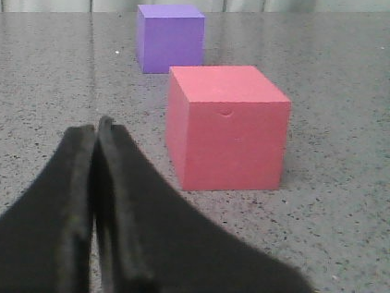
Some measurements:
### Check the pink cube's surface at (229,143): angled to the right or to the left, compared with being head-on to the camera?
Right.

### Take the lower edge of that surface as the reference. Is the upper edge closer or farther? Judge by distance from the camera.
Closer.

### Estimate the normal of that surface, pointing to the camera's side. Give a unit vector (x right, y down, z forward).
[0.18, 0.51, -0.84]

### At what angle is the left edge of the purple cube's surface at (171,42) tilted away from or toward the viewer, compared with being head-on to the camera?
13° toward.

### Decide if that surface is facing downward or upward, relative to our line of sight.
Down.

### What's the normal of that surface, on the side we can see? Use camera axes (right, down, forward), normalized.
[0.25, 0.52, -0.82]

